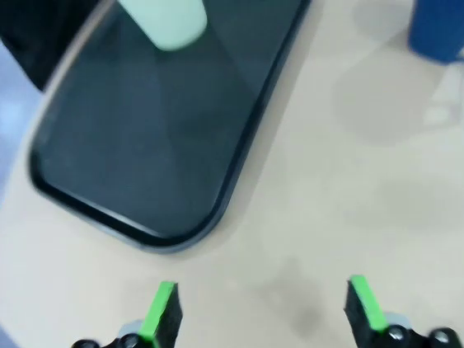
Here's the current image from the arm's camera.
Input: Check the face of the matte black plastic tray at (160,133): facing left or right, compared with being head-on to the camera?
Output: left
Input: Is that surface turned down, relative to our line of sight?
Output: no
